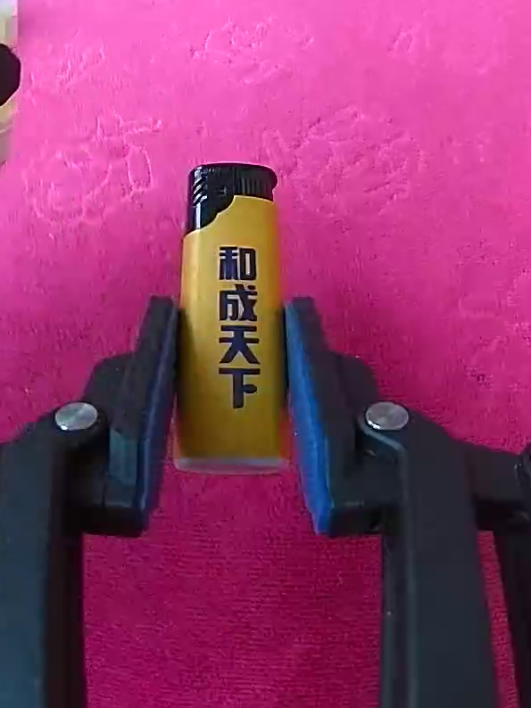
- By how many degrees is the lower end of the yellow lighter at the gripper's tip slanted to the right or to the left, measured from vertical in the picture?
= 0 degrees
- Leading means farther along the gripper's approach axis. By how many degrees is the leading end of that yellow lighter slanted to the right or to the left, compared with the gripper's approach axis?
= 0 degrees
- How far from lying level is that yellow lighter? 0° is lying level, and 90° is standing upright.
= 1 degree
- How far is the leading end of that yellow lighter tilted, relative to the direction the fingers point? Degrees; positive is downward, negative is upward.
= -30
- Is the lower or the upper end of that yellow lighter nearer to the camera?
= Lower
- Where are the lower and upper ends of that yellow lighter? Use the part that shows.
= (x=232, y=473) and (x=231, y=164)
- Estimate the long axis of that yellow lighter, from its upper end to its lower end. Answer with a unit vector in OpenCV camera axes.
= x=0.04, y=0.90, z=-0.44
